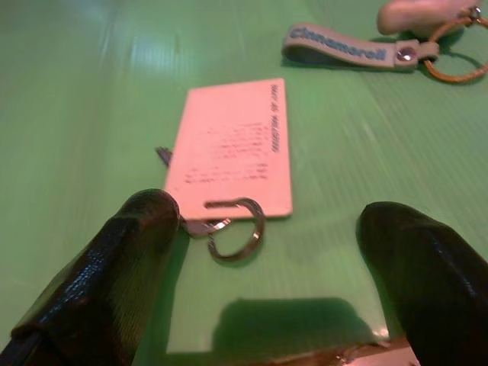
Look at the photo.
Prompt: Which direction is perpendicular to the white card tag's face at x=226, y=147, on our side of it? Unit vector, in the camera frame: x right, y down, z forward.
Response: [-0.17, -0.58, -0.80]

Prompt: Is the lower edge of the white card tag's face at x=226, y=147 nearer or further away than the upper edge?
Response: nearer

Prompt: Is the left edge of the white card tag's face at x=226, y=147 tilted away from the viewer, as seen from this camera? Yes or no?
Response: yes

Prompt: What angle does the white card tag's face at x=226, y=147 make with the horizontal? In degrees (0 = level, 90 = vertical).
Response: 2°

